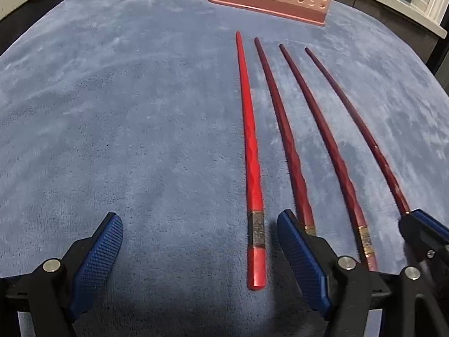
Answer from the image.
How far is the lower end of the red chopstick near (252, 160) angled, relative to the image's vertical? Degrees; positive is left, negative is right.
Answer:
-4
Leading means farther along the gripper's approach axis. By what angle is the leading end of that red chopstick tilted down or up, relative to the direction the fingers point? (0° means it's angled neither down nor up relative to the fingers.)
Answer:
Up by 36°
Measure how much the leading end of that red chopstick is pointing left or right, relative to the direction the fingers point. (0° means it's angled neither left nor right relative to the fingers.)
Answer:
Right by 5°
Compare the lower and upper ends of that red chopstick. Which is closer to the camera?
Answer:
Lower
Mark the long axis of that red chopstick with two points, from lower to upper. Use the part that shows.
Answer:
(257, 290) and (237, 31)
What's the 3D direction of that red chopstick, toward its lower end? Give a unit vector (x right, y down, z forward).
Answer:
[0.00, 0.83, -0.55]
